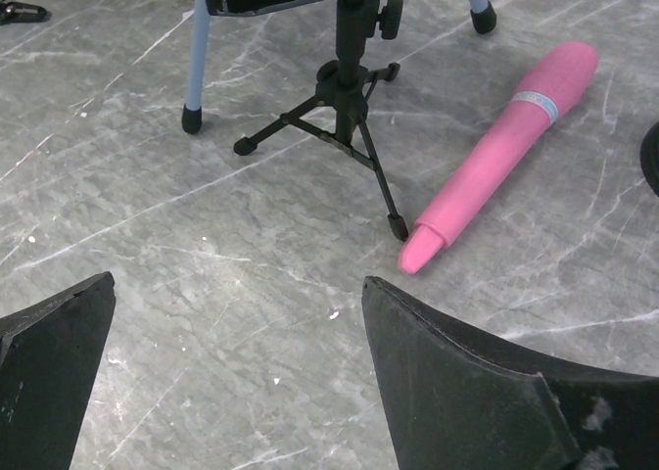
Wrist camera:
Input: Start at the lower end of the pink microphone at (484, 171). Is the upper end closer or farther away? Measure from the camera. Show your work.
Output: Ends: upper (588, 45); lower (402, 270)
Axis, lower to upper (right, down, forward): [0.63, -0.75, 0.20]
Result: Farther away.
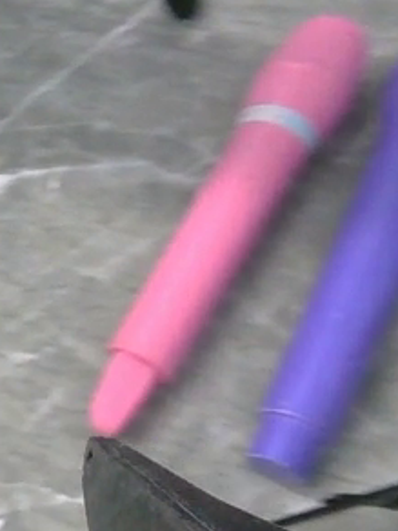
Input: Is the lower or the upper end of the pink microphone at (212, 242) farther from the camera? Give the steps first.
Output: Ends: lower (96, 432); upper (347, 19)
Axis, upper to lower (right, down, forward): [-0.44, 0.79, -0.42]
Result: The upper end.
